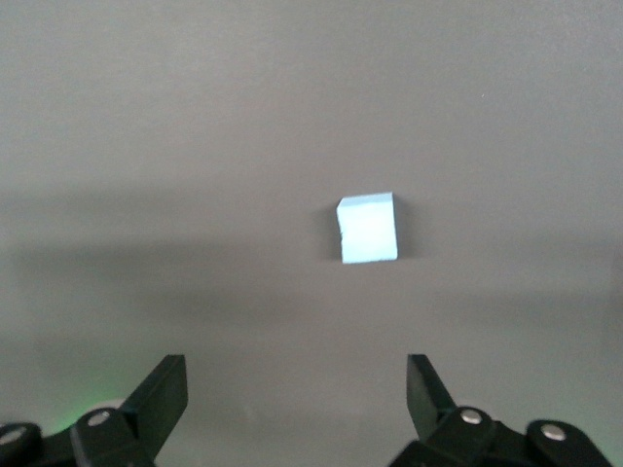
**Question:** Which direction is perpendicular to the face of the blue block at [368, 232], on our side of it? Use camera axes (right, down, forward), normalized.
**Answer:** [-0.19, 0.19, -0.96]

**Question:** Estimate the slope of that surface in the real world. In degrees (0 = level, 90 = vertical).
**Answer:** 5°

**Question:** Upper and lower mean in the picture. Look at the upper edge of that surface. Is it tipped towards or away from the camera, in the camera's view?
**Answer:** towards

